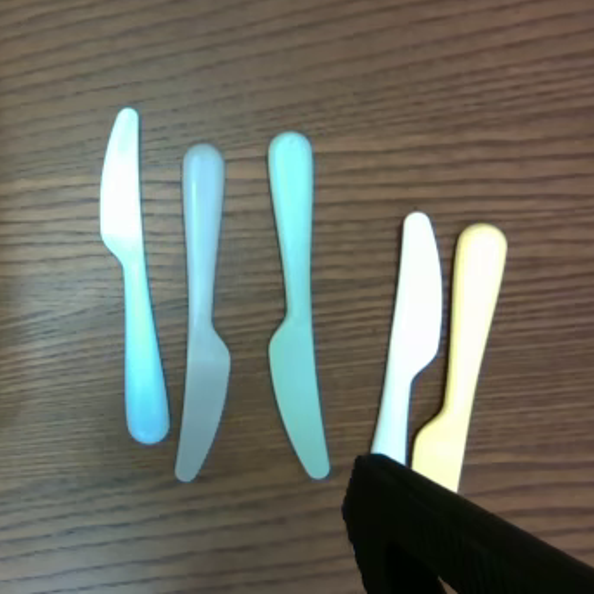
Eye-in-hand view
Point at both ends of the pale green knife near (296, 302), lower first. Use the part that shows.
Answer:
(299, 477) and (292, 131)
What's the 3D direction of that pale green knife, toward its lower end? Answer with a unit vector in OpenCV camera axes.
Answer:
x=0.01, y=1.00, z=0.00
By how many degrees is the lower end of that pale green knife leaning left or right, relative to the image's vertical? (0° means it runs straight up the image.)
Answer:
Right by 1°.
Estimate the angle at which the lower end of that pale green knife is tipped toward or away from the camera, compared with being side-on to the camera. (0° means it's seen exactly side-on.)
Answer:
0°.
